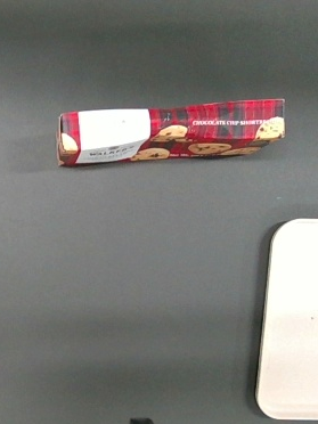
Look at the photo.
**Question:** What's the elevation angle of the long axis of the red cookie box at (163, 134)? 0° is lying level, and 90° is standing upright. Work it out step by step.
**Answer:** Ends: right (285, 124); left (57, 143)
Axis, left to right (right, down, forward): x=0.96, y=-0.06, z=0.26
Up: x=0.28, y=0.00, z=-0.96
Result: 1 degree

